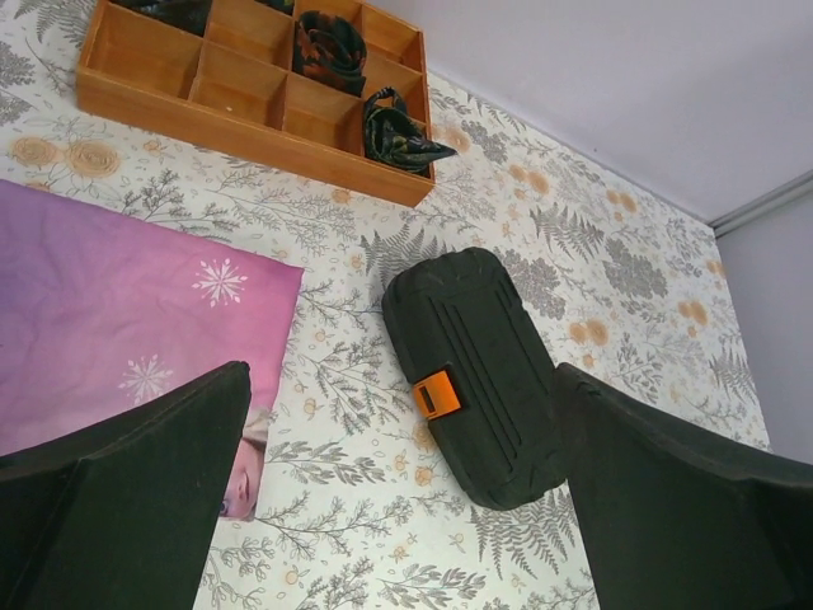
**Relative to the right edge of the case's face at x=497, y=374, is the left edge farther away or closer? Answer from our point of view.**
closer

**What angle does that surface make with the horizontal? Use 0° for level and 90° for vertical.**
1 deg

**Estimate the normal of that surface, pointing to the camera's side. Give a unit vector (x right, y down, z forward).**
x=0.47, y=-0.38, z=-0.80

